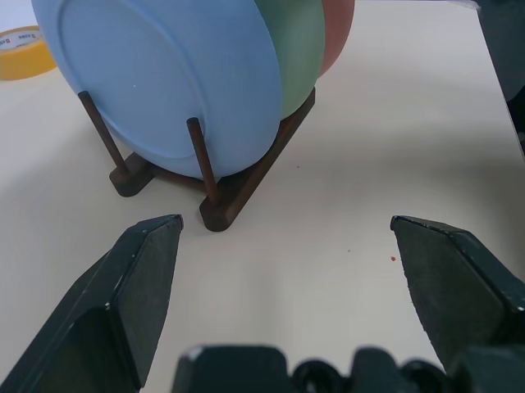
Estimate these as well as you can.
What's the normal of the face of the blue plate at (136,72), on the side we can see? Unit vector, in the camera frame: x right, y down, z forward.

[-0.44, 0.68, -0.58]

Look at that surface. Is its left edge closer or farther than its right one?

farther

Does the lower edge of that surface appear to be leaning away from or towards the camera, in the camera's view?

away

